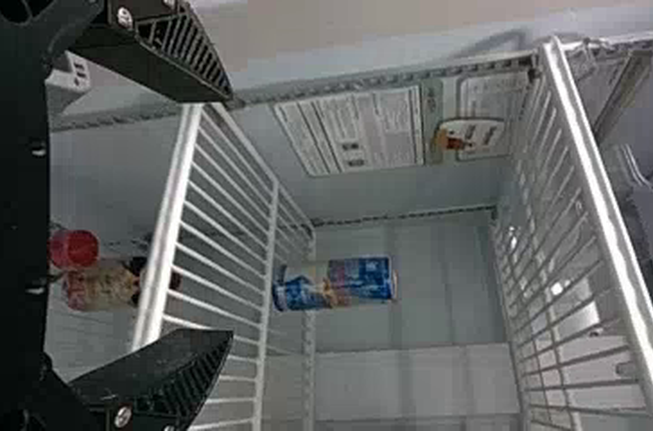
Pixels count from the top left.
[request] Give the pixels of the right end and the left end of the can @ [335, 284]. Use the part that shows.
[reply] [395, 278] and [272, 289]
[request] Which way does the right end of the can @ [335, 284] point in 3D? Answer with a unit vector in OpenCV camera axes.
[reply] x=0.97, y=-0.10, z=-0.22
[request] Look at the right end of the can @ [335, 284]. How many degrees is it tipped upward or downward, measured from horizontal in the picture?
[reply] 5° upward.
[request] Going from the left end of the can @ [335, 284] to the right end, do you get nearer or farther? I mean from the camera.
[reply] Nearer.
